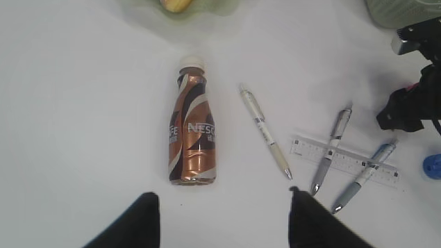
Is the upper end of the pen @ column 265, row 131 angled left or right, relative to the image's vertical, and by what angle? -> Left by 27°.
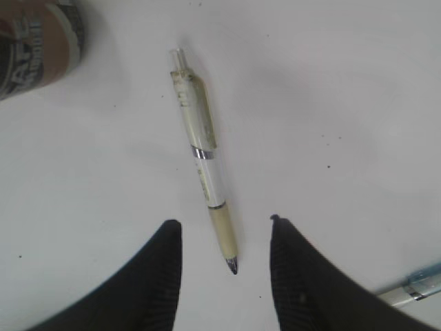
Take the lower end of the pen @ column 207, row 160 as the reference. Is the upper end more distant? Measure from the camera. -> Nope.
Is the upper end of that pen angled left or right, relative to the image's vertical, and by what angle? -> Left by 14°.
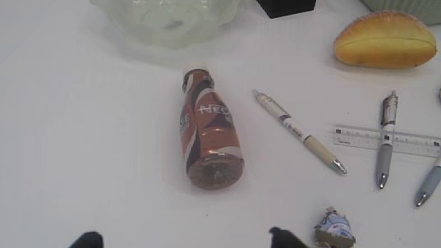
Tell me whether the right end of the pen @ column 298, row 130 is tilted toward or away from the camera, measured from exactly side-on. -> Toward the camera.
